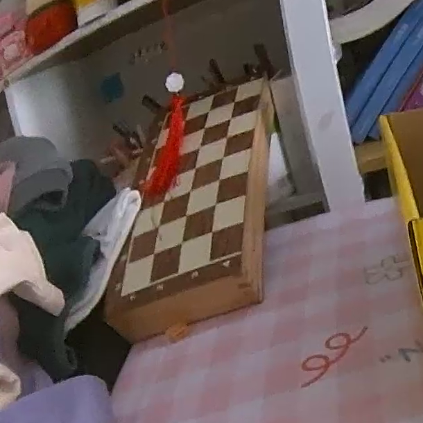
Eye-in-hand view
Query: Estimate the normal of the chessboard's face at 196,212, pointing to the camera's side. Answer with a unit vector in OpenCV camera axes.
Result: x=-0.44, y=-0.64, z=-0.62
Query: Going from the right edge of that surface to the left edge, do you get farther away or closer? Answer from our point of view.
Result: Farther away
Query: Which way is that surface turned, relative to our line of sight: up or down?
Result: Up
